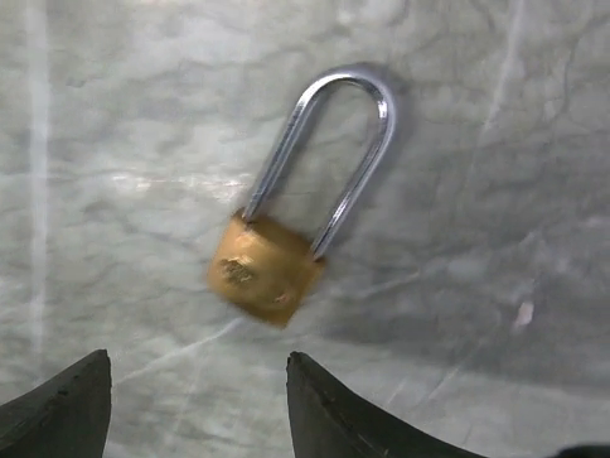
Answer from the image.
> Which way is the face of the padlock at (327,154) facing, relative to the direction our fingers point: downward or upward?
up
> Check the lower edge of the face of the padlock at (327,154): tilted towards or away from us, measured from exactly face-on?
away
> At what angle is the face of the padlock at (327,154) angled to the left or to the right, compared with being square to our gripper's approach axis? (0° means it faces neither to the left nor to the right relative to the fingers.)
24° left
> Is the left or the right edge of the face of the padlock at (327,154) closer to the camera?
right
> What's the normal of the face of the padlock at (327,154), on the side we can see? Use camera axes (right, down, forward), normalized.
x=-0.27, y=0.40, z=-0.88
